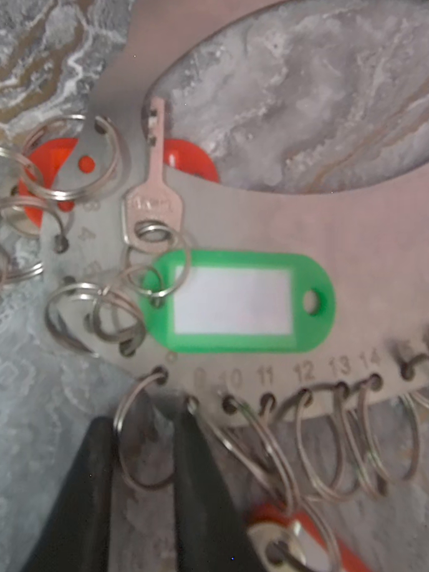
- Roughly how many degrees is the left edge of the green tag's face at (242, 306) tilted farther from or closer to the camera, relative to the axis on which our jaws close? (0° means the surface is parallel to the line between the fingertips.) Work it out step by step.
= Normal (right, down, forward): [0.32, 0.04, -0.95]
Line between the fingertips: [0.98, -0.02, 0.18]
Result: 9 degrees closer to the camera
